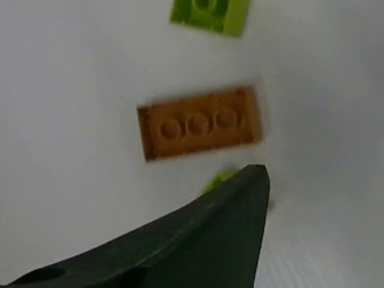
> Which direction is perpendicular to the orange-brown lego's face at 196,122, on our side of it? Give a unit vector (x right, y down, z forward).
[-0.46, -0.03, -0.89]
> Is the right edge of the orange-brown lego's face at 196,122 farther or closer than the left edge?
closer
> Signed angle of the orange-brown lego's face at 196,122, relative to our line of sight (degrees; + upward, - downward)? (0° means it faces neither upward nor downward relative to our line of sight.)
4
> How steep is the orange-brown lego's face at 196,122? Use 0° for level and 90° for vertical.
6°
